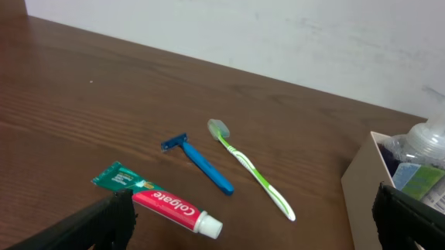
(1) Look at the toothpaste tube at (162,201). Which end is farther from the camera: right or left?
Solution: Left.
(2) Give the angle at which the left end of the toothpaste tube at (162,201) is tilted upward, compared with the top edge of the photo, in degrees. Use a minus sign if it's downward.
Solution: 30
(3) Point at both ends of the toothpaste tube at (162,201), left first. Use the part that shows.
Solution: (102,167) and (219,233)
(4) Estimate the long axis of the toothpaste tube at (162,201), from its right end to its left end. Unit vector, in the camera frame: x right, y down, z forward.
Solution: (-0.86, -0.36, 0.37)
